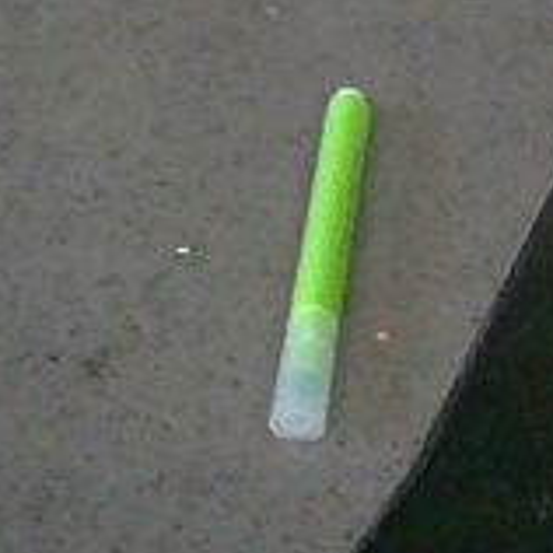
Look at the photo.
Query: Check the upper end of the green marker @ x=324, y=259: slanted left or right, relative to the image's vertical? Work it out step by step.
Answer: Ends: upper x=351, y=89; lower x=294, y=440
Result: right
